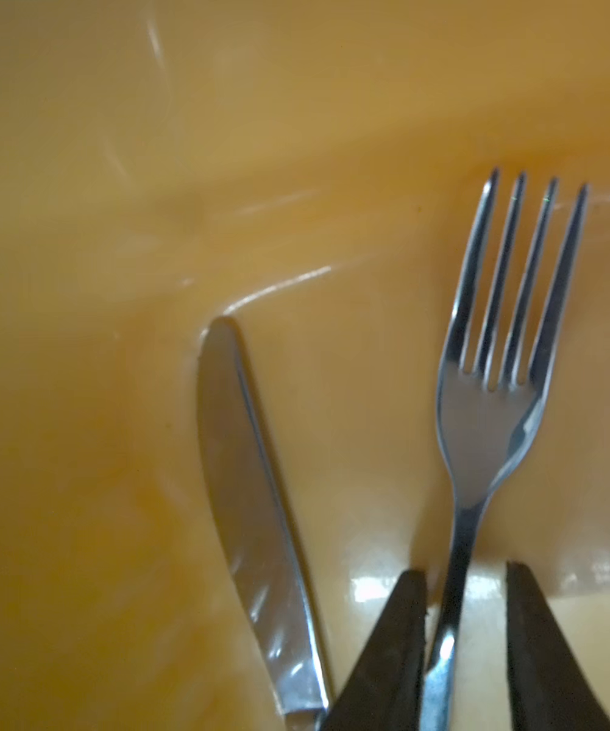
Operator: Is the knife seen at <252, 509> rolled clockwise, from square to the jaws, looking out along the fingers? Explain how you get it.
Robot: Ends: upper <206, 319>; lower <306, 730>
Axis, lower to upper (right, down, forward): x=-0.20, y=-0.97, z=-0.14
Fingers: x=0.30, y=-0.47, z=0.83
Result: no
